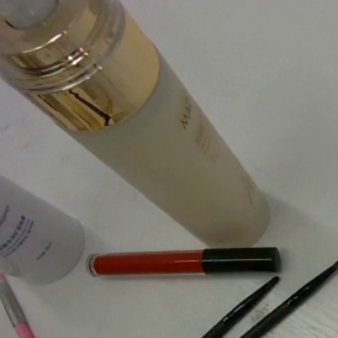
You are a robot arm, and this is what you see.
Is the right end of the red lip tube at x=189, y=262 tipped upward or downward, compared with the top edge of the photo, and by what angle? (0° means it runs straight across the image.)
Up by 2 degrees
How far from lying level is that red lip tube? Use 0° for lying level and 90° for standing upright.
1 degree
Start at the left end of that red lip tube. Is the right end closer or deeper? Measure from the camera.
Closer
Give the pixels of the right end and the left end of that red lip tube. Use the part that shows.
x=280, y=258 and x=87, y=266
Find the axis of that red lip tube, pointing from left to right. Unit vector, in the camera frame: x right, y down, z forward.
[0.87, -0.10, -0.49]
